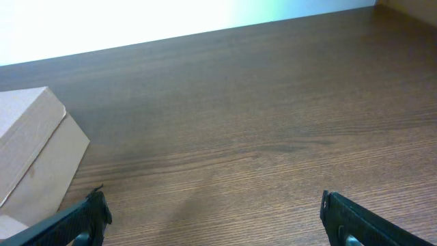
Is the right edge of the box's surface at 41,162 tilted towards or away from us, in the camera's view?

Away.

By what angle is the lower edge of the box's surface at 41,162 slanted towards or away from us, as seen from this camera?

Towards by 2°.

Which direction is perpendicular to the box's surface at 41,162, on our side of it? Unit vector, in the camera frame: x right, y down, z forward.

(1.00, -0.07, 0.01)

